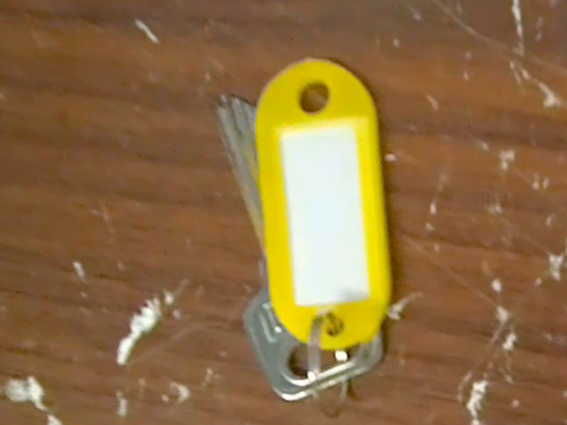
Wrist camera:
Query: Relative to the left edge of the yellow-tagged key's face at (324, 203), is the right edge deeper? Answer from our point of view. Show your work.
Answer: Normal (right, down, forward): (-0.35, -0.35, -0.87)
Result: No
